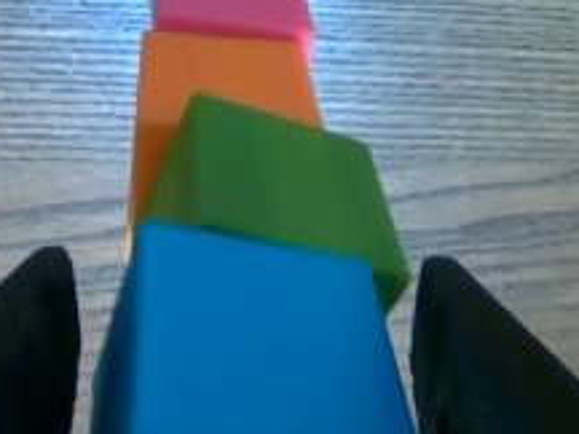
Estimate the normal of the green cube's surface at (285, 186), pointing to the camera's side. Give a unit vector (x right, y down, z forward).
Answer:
x=0.32, y=-0.72, z=-0.62
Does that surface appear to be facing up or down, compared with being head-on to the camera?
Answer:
Up
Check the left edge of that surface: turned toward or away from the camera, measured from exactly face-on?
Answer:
Toward
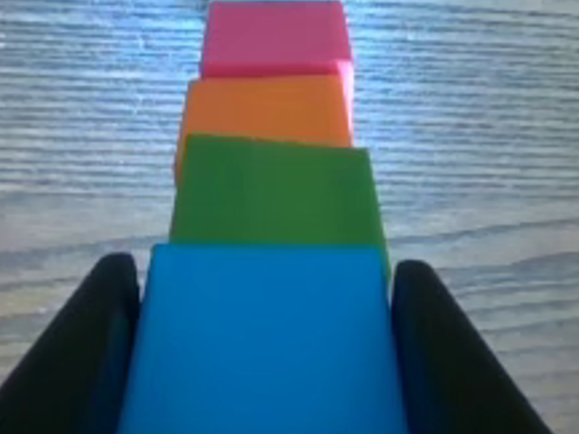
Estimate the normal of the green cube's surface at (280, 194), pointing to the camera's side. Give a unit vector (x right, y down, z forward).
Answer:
x=-0.03, y=-0.73, z=-0.69
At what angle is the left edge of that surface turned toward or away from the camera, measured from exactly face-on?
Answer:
Away by 3°
